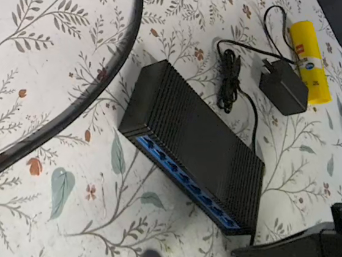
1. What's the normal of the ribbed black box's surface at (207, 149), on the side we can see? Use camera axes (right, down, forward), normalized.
[0.75, -0.19, -0.63]
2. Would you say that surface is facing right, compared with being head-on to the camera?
Yes.
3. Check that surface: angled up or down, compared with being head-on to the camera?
Up.
